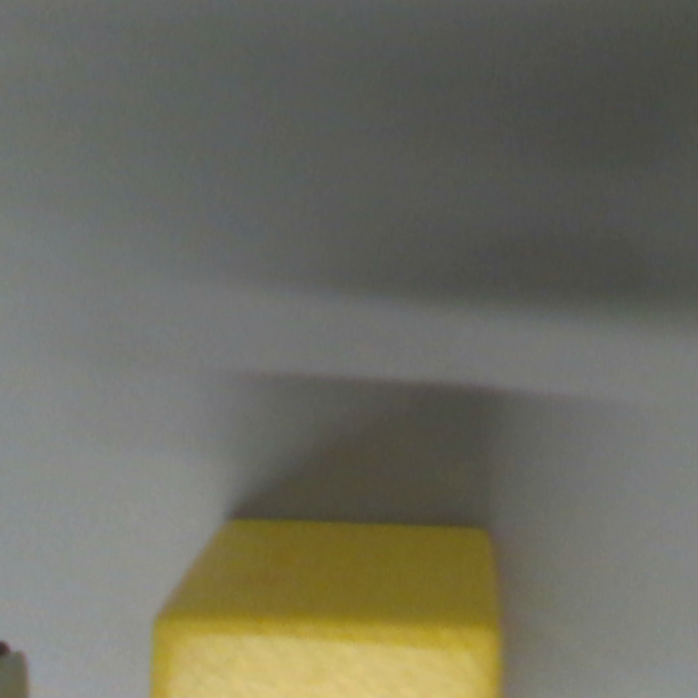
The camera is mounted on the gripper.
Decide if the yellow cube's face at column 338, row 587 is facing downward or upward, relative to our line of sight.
up
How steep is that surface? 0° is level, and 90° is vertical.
90 degrees
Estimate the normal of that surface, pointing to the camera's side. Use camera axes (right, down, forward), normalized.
[0.02, -0.99, -0.14]
